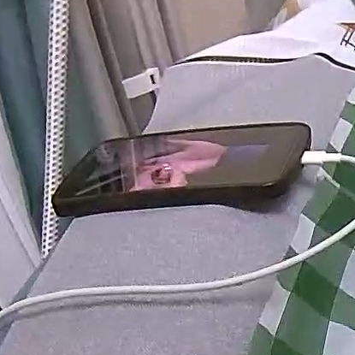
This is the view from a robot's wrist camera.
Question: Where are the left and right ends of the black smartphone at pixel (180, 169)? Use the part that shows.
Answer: (52, 188) and (311, 158)

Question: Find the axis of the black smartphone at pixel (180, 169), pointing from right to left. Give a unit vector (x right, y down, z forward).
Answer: (-0.93, 0.05, 0.37)

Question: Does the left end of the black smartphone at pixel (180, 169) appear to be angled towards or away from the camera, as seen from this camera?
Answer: away

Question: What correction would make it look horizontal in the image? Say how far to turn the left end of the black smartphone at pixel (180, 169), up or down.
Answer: turn it 7 degrees up

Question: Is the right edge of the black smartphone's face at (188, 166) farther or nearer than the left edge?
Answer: nearer

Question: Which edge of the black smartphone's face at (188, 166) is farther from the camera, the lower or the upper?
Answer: upper

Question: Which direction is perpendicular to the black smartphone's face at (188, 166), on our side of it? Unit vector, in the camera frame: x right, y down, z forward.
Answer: (-0.24, -0.85, -0.47)

